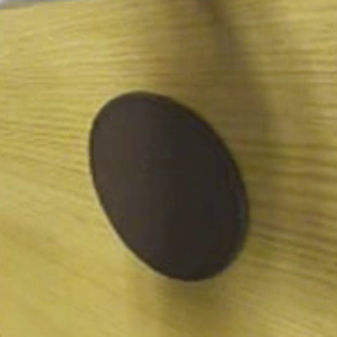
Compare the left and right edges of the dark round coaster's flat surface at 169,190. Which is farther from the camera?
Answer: left
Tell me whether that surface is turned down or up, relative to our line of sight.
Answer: down
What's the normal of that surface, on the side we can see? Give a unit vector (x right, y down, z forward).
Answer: x=-0.66, y=0.37, z=-0.65
